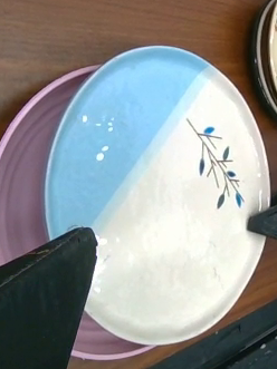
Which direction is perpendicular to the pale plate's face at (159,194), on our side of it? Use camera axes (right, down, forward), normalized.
x=0.61, y=-0.02, z=-0.79
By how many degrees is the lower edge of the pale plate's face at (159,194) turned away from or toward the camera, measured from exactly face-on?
0 degrees
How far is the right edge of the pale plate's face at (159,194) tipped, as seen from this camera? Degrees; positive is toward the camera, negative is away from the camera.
-41
